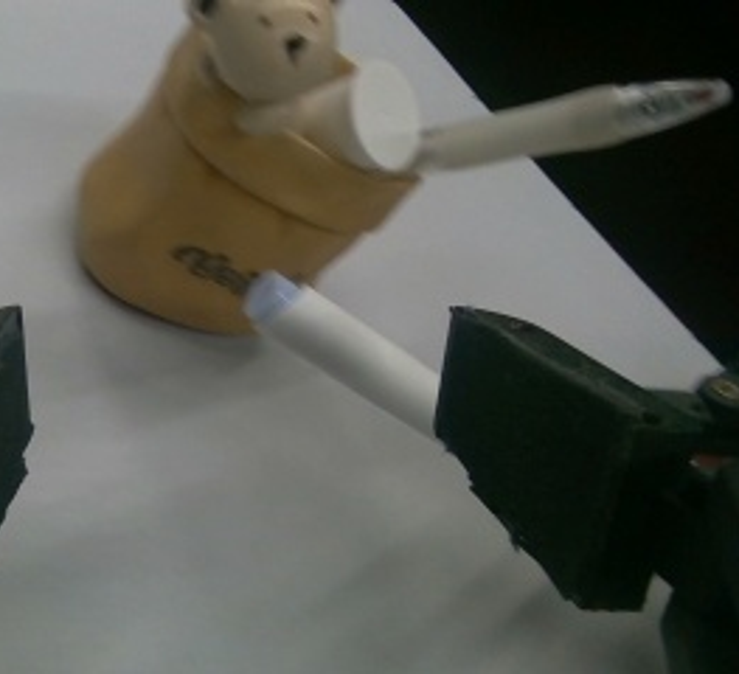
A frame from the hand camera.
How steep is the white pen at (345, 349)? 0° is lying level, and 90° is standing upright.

7 degrees

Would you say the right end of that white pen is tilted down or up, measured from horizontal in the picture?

Down

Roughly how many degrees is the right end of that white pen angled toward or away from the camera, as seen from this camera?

Away by 35 degrees

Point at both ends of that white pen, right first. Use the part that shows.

(449, 417) and (250, 287)

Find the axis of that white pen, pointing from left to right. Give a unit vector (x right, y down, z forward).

[0.67, 0.48, 0.56]

